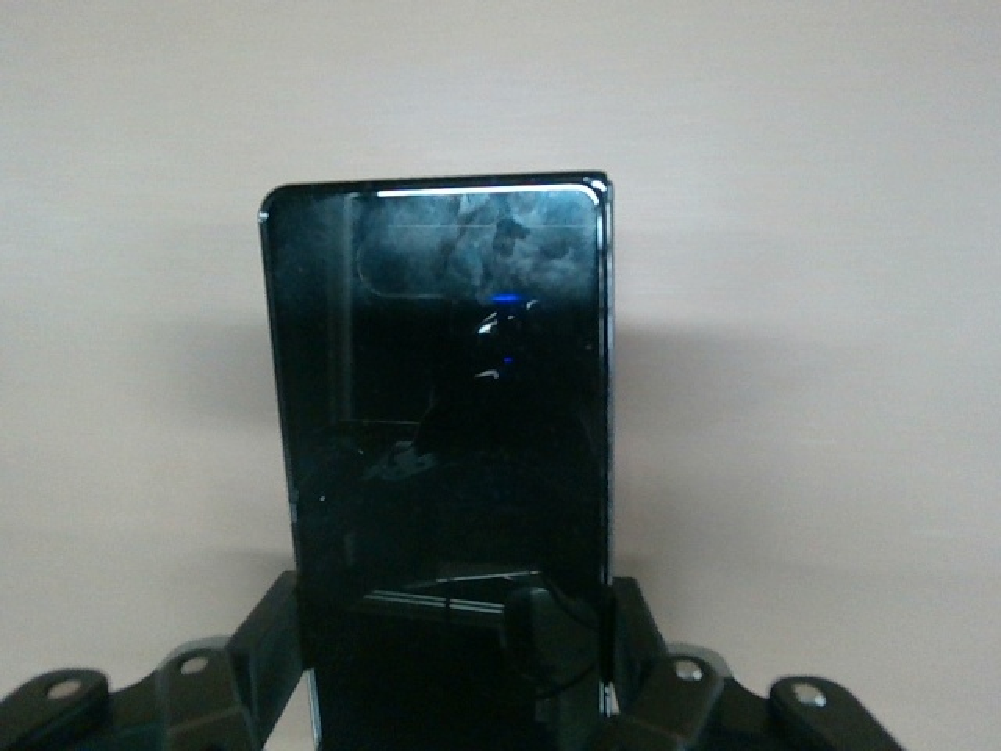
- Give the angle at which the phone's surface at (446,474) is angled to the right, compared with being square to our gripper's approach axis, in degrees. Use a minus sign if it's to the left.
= -5
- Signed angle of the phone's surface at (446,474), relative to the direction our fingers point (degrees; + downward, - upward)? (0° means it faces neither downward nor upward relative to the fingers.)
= 4
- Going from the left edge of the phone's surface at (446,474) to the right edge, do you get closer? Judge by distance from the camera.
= yes
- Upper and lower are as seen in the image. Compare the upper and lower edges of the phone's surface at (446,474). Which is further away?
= lower
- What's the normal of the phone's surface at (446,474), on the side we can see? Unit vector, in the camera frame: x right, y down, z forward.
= x=-0.08, y=0.19, z=-0.98
